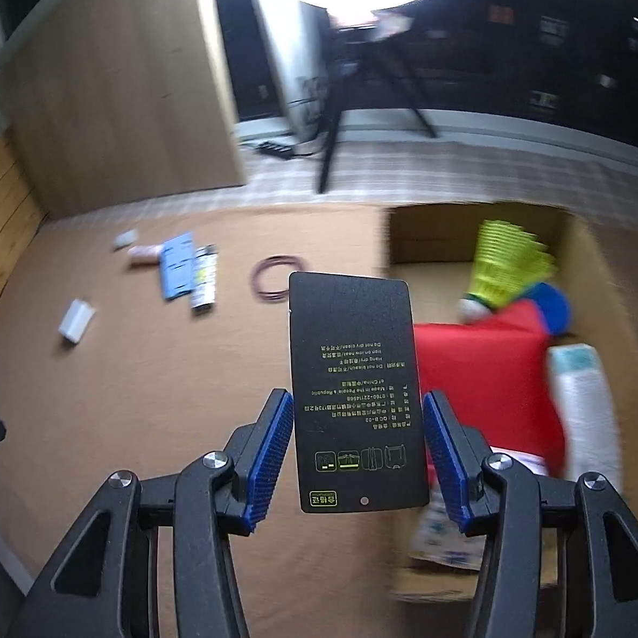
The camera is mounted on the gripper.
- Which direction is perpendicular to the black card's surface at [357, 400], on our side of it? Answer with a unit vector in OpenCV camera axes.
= (-0.14, -0.28, -0.95)
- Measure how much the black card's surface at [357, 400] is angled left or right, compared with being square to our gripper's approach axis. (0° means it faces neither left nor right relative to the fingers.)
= 3° left
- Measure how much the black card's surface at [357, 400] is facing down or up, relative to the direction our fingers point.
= 32° up
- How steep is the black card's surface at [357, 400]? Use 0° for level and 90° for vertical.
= 15°
